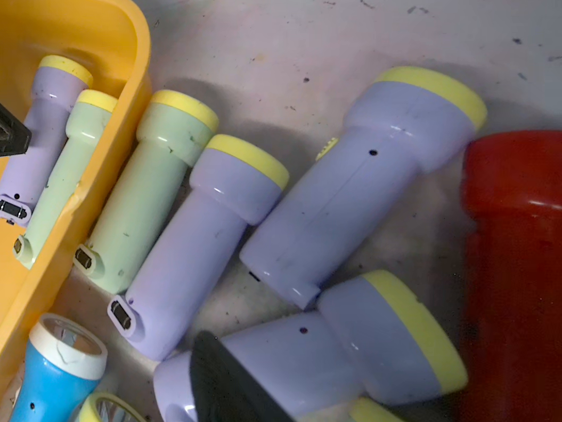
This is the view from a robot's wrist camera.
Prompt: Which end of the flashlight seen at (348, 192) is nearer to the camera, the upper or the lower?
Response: The lower end

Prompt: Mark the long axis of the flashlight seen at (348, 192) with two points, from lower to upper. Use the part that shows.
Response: (262, 283) and (454, 79)

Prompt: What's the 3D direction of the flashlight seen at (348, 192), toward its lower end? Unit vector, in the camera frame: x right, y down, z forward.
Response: (-0.64, 0.75, -0.14)

